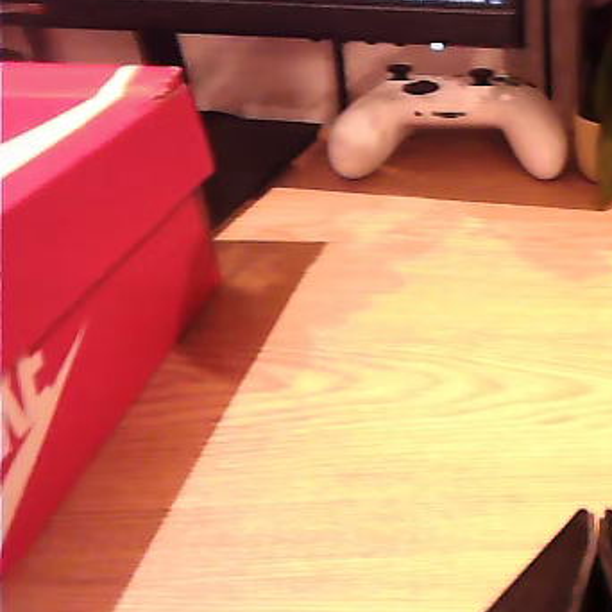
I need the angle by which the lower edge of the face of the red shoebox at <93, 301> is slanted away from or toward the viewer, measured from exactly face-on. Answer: away by 6 degrees
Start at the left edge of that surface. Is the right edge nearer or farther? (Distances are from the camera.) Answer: farther
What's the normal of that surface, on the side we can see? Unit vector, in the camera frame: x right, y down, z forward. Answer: [0.95, 0.05, -0.29]
